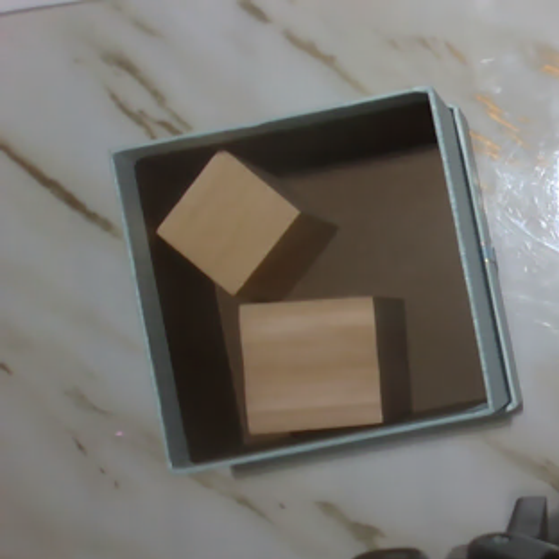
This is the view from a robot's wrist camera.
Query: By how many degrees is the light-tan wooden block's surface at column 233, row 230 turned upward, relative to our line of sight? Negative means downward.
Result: 7
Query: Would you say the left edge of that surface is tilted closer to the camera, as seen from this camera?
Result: no
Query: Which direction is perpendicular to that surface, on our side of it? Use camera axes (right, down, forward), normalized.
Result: [-0.42, -0.05, -0.91]
